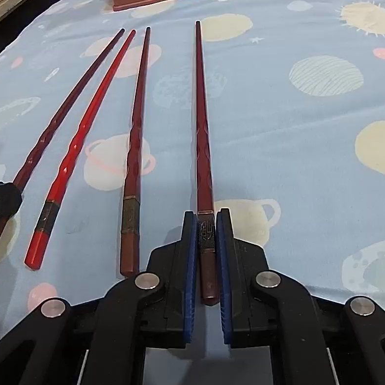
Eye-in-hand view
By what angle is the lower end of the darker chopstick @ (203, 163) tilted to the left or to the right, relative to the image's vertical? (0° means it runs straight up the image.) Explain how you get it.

Ends: lower (209, 305); upper (197, 21)
Result: to the right by 2°

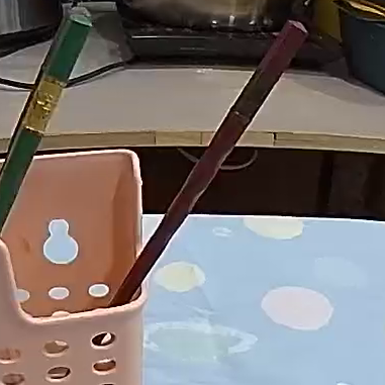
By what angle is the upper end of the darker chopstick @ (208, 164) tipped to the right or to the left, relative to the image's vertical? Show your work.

Ends: upper (300, 23); lower (115, 308)
Result: to the right by 33°

